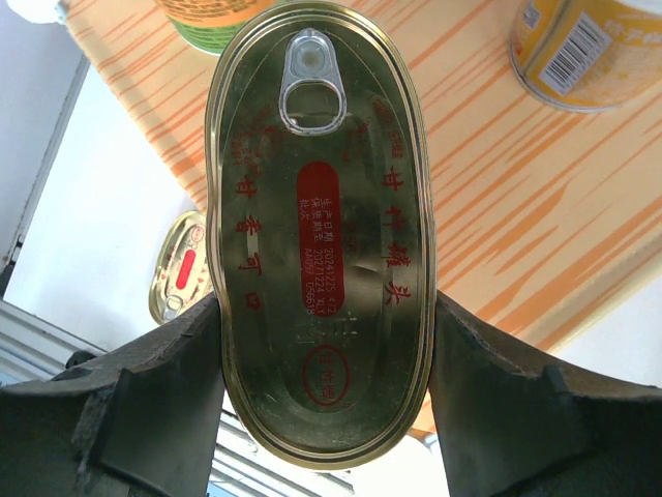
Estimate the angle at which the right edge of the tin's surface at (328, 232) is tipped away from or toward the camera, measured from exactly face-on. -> 2° toward
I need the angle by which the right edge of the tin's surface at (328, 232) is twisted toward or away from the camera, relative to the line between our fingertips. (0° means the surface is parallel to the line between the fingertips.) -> 1° toward
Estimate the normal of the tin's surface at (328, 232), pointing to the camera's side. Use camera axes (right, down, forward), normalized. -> (-0.02, 0.02, -1.00)
